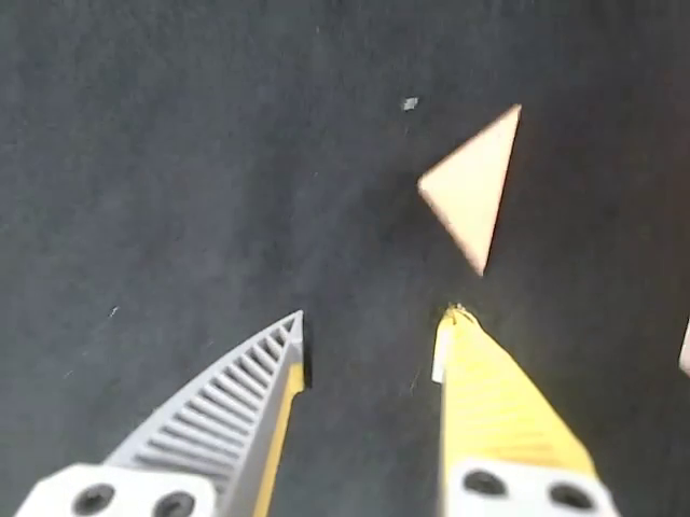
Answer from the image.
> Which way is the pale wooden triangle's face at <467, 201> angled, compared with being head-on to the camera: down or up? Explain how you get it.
Normal (right, down, forward): (-0.10, 0.37, -0.92)
Result: down
